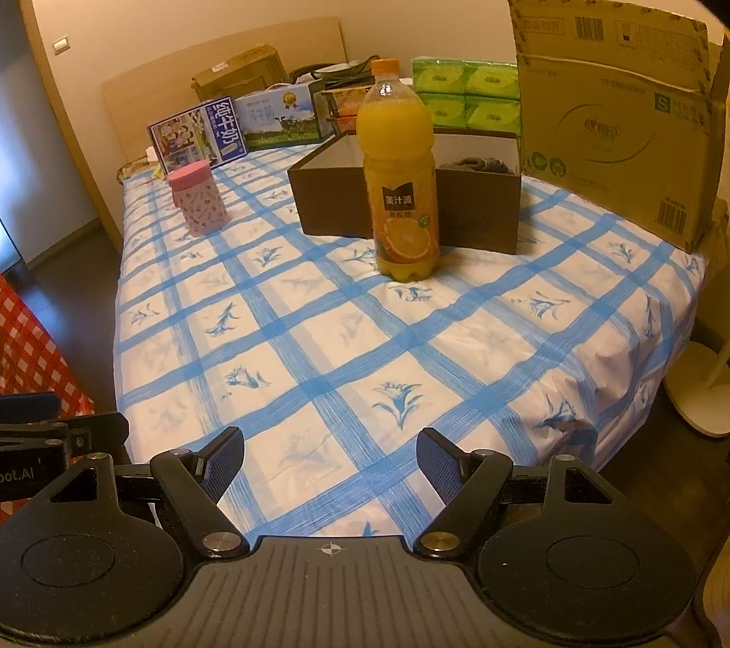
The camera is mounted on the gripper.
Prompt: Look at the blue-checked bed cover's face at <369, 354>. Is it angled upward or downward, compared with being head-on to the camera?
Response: Up

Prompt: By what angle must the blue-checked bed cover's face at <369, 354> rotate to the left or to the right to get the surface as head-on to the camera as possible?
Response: Turn it 9 degrees right

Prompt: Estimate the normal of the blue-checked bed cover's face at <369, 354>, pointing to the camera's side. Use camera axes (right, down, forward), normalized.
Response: (-0.12, -0.73, -0.67)

